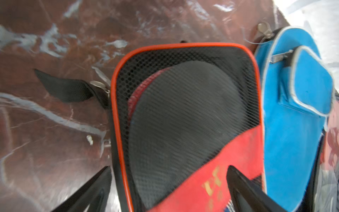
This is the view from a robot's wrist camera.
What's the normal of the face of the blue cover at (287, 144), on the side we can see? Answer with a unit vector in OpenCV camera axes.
x=0.27, y=0.05, z=-0.96
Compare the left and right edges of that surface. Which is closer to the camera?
Left.
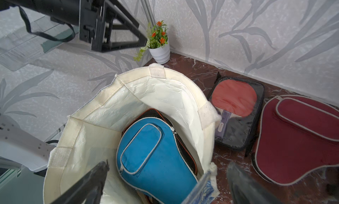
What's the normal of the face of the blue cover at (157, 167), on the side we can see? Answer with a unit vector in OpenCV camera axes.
x=-0.24, y=-0.50, z=-0.83
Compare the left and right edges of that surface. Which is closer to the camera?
Right.
